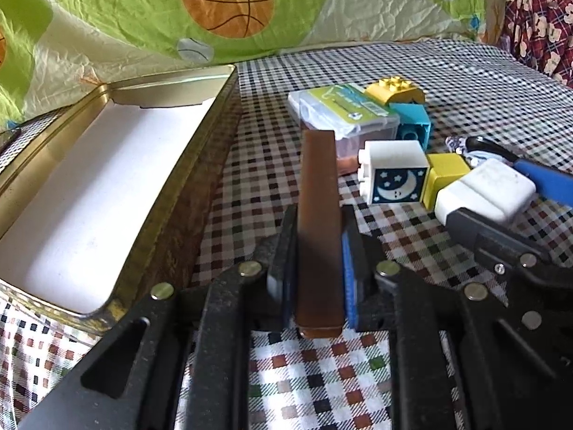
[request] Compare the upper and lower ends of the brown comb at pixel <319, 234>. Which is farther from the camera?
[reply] The upper end.
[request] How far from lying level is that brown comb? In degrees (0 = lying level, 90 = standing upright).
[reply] 14 degrees.
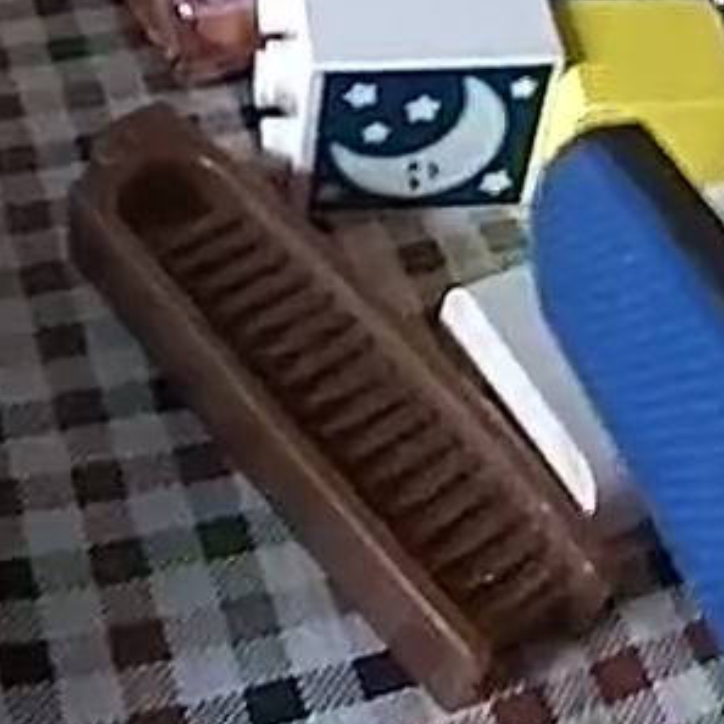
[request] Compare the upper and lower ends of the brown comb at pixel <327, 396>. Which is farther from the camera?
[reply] The upper end.
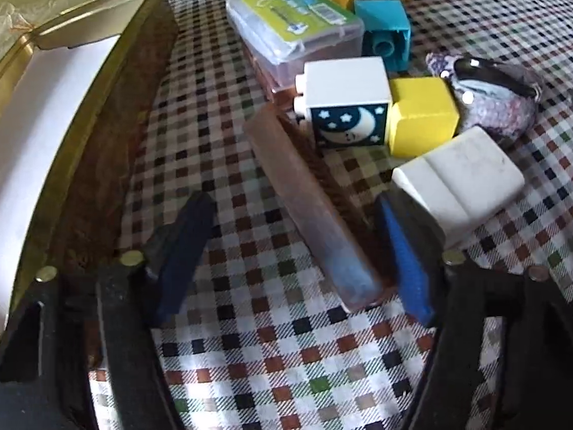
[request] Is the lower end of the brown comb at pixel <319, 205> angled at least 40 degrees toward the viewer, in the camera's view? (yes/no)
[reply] No.
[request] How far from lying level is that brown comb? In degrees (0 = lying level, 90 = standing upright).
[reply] 0 degrees.
